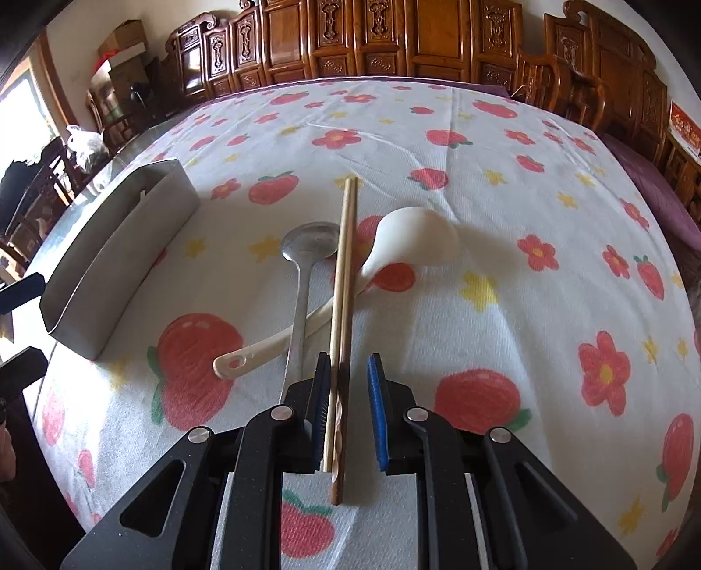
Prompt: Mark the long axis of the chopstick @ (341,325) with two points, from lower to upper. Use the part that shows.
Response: (334,472) and (350,177)

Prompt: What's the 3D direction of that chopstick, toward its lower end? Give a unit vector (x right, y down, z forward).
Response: x=-0.03, y=0.86, z=-0.52

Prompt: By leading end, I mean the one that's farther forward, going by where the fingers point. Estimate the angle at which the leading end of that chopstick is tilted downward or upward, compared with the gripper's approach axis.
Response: 46 deg up

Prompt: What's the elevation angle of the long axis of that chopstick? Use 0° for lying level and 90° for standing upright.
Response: 3 deg

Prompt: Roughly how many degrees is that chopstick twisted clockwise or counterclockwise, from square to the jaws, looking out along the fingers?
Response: 3 deg CW

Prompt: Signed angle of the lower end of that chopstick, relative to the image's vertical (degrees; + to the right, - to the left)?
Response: -3

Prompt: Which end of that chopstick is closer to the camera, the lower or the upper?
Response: lower

